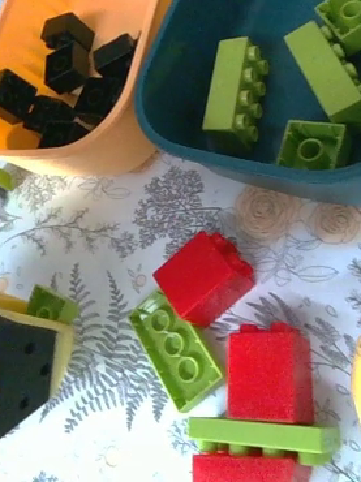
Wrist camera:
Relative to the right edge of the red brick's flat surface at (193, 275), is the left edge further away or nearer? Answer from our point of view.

further away

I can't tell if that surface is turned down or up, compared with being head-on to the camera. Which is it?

up

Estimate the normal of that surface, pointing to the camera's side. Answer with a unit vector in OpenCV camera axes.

x=-0.48, y=-0.30, z=-0.83

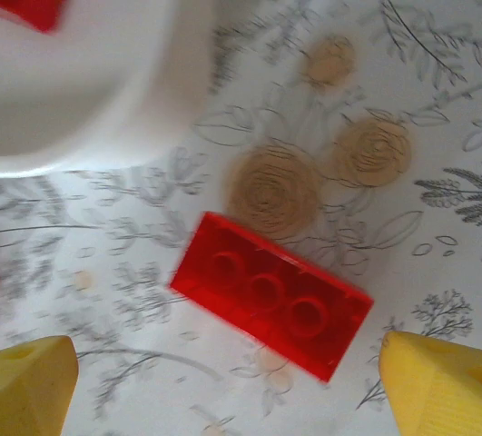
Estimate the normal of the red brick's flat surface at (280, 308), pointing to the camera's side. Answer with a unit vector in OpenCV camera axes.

x=-0.23, y=-0.02, z=-0.97

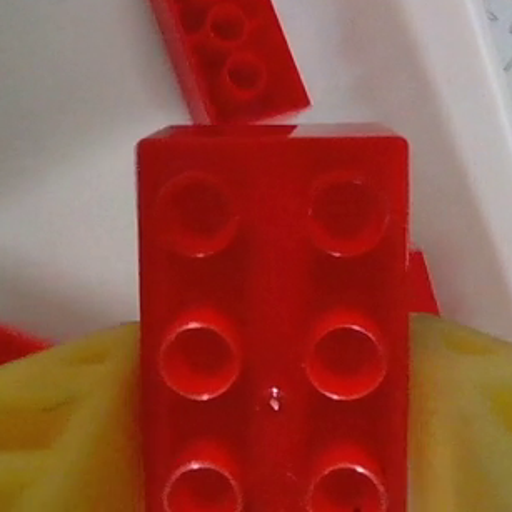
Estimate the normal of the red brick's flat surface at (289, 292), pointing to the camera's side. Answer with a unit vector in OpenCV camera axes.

x=-0.03, y=0.25, z=-0.97

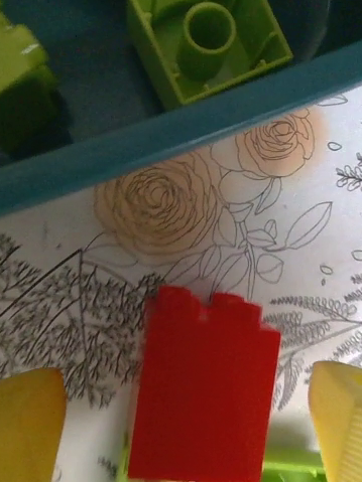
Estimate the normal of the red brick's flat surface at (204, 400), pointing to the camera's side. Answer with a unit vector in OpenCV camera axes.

x=0.11, y=0.00, z=-0.99

